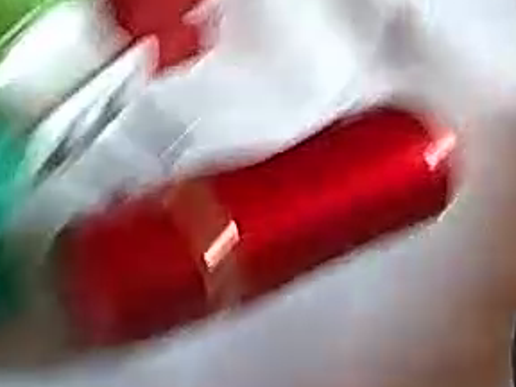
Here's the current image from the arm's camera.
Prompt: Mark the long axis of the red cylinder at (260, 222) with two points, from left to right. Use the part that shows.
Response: (61, 298) and (456, 139)

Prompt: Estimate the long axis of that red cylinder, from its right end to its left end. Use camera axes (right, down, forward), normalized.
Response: [-0.87, 0.34, -0.36]

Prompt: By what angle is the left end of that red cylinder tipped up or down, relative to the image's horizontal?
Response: down by 22°

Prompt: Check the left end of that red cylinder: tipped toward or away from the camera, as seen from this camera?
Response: toward the camera

